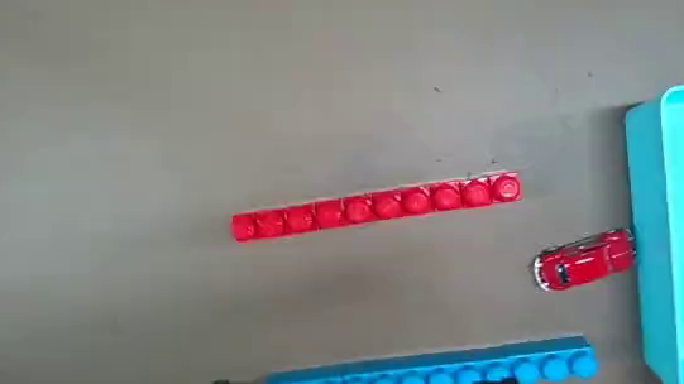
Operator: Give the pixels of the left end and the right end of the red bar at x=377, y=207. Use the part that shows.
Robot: x=231, y=231 and x=520, y=184
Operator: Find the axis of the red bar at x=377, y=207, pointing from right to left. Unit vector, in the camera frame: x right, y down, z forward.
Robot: x=-0.98, y=0.17, z=0.14
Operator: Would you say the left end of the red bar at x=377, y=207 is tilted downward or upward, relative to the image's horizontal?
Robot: Down.
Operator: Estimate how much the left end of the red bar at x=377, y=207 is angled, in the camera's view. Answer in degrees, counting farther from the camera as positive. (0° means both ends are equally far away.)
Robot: 5
